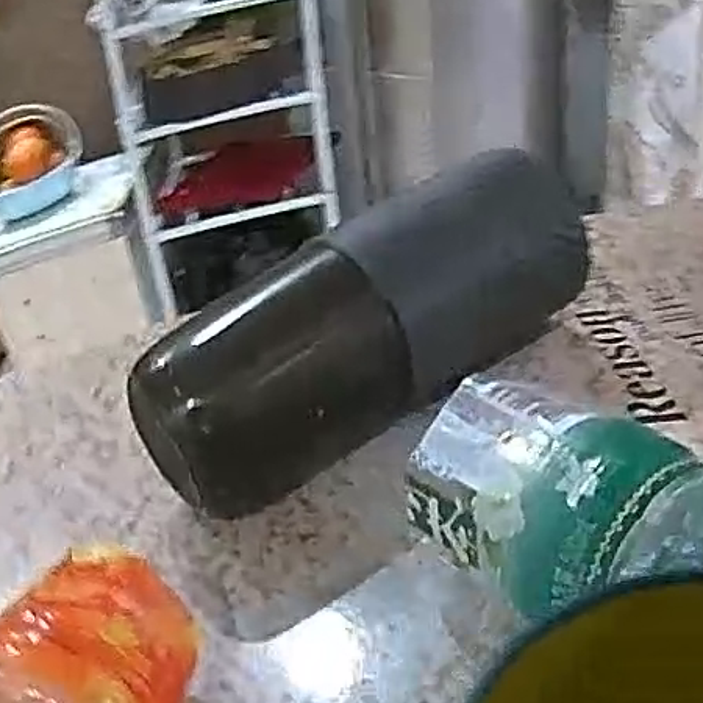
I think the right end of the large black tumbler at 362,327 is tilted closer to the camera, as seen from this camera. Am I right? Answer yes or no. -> No
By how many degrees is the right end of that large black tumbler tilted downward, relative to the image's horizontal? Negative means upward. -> -33
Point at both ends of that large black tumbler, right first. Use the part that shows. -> 575,200 and 160,470
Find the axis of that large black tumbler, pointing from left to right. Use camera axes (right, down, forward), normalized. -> [0.78, -0.51, 0.36]
